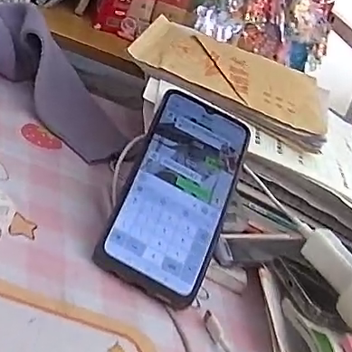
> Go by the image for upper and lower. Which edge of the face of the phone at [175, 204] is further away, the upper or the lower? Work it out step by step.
Normal (right, down, forward): x=0.28, y=-0.52, z=-0.81
Result: Upper.
